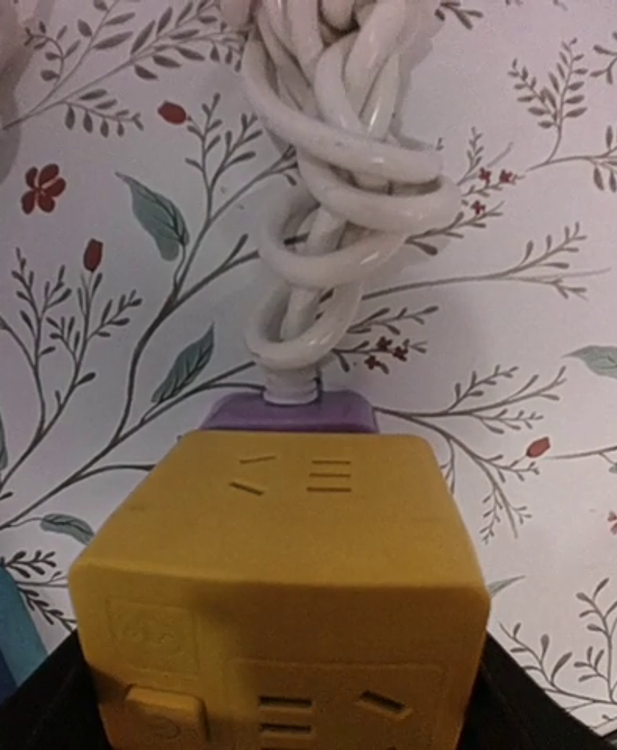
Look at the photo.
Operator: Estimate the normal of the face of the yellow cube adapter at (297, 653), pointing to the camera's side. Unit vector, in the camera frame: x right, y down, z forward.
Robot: x=-0.06, y=0.19, z=-0.98
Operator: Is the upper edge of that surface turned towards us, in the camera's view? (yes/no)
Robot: yes
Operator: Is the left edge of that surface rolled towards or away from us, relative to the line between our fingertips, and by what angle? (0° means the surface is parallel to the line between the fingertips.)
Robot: away from us by 6 deg
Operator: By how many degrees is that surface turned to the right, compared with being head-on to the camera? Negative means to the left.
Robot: -6
